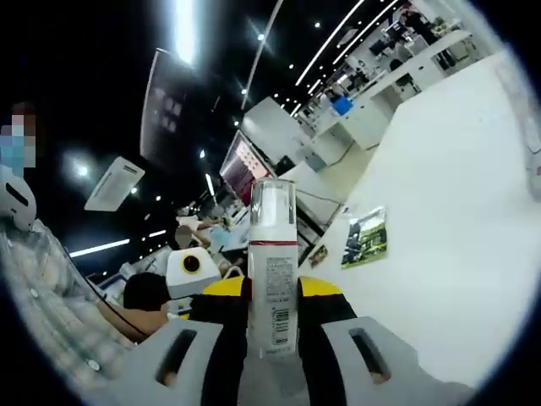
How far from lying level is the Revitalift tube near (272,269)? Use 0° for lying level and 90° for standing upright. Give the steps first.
Ends: upper (272,178); lower (272,358)
Axis, lower to upper (right, down, forward): [0.00, -0.98, 0.22]
Up: [-0.71, -0.69, -0.15]
Result: 40°
